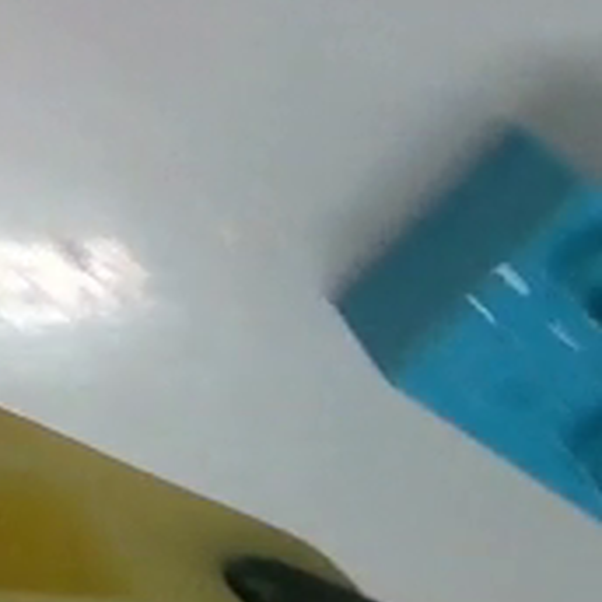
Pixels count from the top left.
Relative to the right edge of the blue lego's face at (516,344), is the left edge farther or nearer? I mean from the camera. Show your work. Normal (right, down, forward): (0.21, 0.46, -0.86)
Result: nearer
